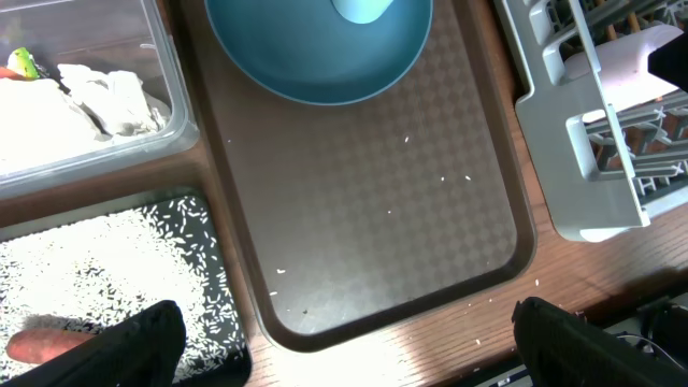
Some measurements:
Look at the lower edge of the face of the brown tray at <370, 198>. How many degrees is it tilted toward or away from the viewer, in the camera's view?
Toward the viewer by 1°.
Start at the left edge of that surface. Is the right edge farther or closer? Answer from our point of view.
Farther.
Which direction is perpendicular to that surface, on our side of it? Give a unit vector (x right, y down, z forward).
[0.16, -0.02, -0.99]
